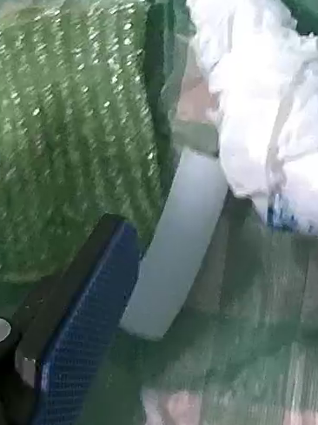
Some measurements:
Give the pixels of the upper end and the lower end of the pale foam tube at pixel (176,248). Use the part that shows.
(211,157) and (143,338)
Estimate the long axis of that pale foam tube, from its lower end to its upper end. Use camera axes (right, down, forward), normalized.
(0.36, -0.92, -0.11)
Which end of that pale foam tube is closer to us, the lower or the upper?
Upper.
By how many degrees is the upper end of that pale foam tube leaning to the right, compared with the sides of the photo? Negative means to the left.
21
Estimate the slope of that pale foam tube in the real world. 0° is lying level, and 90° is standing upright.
11 degrees.
